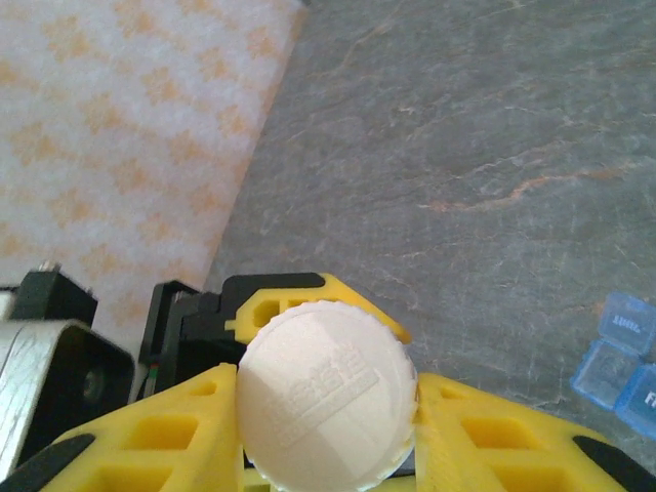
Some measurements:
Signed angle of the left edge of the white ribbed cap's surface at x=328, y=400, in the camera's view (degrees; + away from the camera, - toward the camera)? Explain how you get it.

Normal (right, down, forward): [-0.11, -0.25, -0.96]
Result: 6

